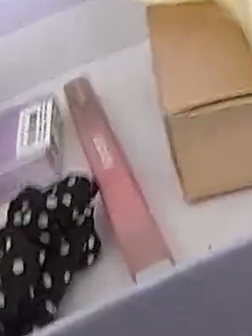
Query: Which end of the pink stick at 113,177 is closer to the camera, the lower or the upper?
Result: Lower.
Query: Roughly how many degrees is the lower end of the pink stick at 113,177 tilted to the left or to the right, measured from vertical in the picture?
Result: 23° right.
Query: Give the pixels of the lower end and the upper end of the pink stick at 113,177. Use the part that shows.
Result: 157,274 and 73,79
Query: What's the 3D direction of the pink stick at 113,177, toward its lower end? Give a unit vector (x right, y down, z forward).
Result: (0.26, 0.54, -0.80)
